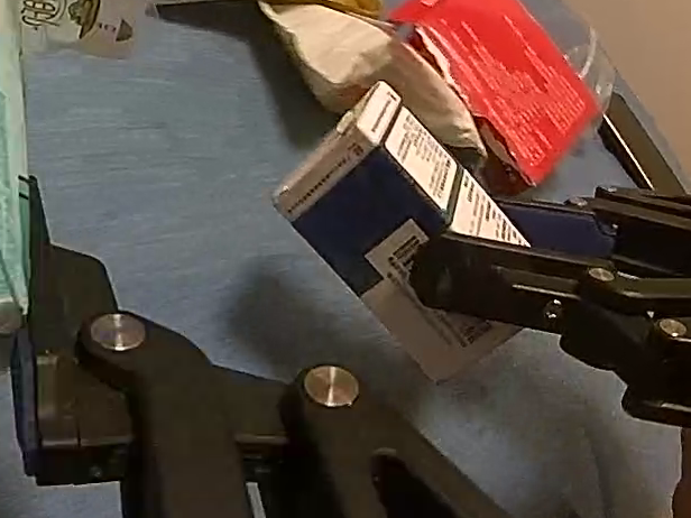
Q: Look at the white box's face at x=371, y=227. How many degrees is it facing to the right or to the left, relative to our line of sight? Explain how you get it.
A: Normal (right, down, forward): [-0.17, 0.45, -0.88]
Result: To the left by 8°
